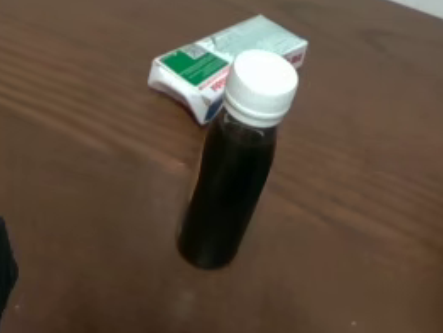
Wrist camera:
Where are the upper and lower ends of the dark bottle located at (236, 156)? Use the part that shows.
(271, 53) and (198, 266)
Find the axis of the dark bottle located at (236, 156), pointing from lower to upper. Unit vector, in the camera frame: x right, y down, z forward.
x=0.25, y=-0.76, z=-0.60
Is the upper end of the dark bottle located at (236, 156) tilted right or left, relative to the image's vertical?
right
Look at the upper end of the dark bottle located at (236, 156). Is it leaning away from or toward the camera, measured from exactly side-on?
toward
